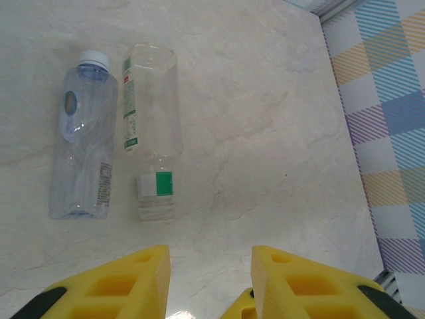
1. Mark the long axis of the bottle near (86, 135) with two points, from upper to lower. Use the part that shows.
(91, 50) and (81, 217)
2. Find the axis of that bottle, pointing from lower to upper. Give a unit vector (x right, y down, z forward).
[-0.09, -0.95, 0.30]
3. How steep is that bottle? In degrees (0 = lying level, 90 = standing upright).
5°
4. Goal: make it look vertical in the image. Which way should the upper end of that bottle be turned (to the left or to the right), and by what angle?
Turn it 3° left
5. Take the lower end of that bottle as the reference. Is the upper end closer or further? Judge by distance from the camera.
Further
